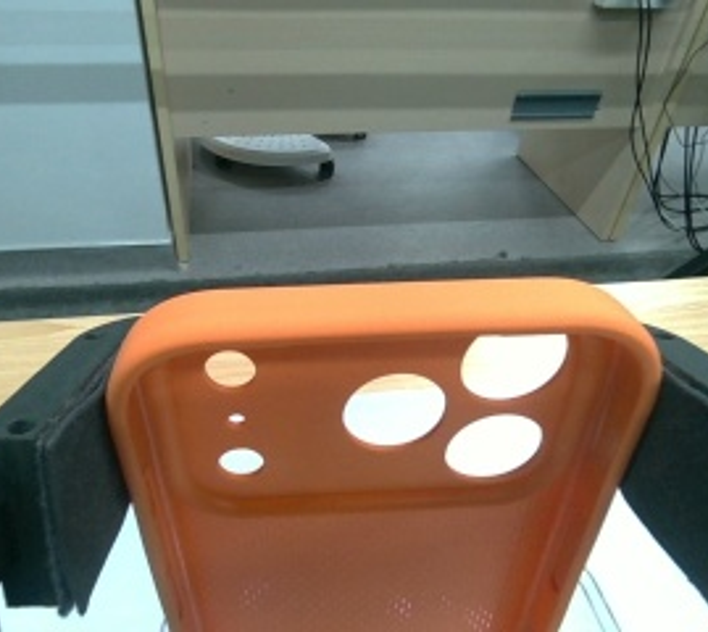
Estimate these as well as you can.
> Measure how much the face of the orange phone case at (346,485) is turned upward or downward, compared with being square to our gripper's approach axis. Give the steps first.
Normal (right, down, forward): [0.11, 0.49, -0.87]
Fingers: [-0.07, -0.30, 0.95]
Result: 12 degrees down
